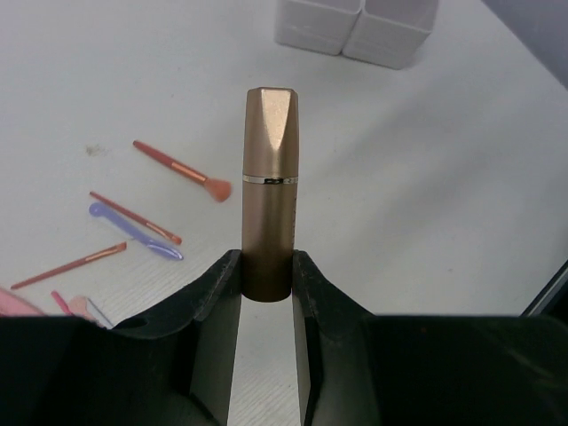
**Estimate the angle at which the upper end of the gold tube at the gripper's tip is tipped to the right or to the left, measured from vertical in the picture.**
Right by 2°.

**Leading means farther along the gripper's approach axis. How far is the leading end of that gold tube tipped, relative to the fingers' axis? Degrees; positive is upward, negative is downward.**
54

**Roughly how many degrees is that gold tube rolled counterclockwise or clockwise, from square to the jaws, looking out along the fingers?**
CW by 3°.

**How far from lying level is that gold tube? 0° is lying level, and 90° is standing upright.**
31°.

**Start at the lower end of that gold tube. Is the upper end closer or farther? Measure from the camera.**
Closer.

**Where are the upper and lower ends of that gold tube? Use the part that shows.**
x=273, y=88 and x=266, y=301

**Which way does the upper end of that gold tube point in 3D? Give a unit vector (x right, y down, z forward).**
[0.04, -0.97, -0.23]

